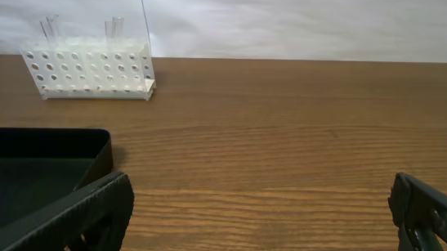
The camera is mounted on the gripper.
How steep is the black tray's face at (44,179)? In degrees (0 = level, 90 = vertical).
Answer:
1 degree
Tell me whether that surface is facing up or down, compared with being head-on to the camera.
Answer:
up
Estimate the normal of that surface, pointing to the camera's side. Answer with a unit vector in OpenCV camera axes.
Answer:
(-0.04, -0.79, -0.61)
